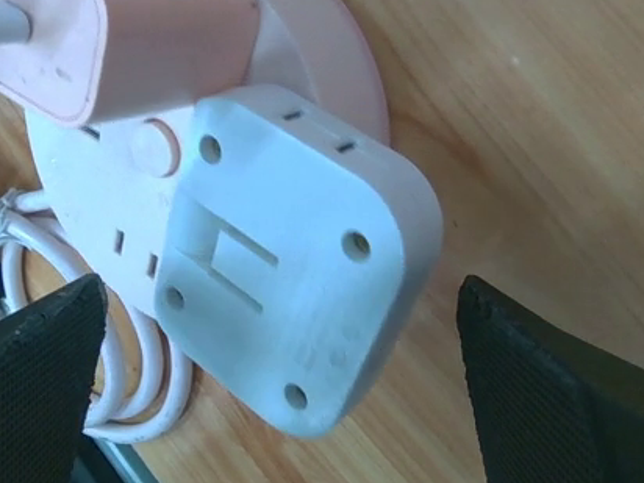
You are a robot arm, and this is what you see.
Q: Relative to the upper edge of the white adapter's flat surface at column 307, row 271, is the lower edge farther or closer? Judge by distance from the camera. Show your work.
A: Normal (right, down, forward): x=-0.55, y=0.32, z=-0.77
Result: Farther
